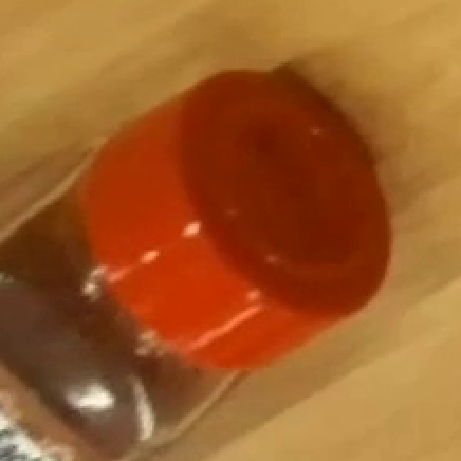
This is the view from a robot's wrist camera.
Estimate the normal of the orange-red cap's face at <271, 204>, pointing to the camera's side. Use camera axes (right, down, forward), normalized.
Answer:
[0.66, -0.34, -0.67]
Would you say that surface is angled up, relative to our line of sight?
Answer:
Yep
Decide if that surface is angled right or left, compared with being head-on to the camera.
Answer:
Right
